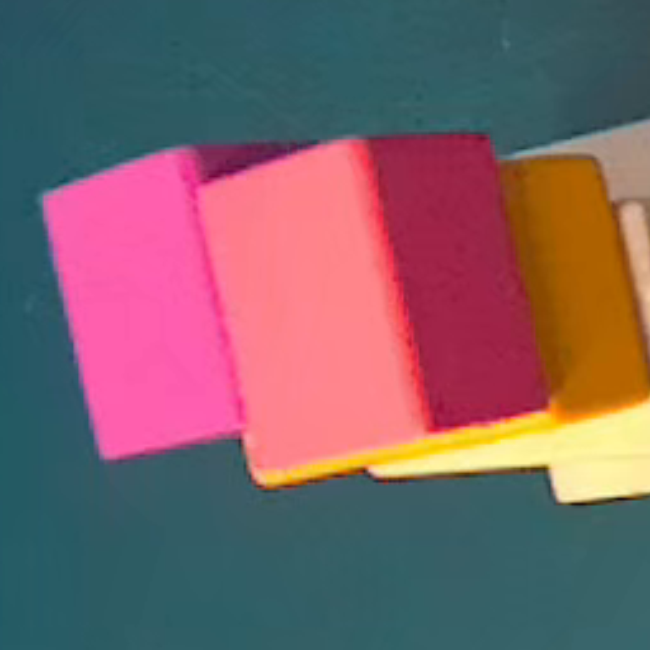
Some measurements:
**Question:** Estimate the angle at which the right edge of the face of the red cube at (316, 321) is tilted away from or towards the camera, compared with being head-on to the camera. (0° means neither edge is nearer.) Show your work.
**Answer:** Normal (right, down, forward): [-0.86, 0.11, -0.51]
Result: 60 degrees towards.

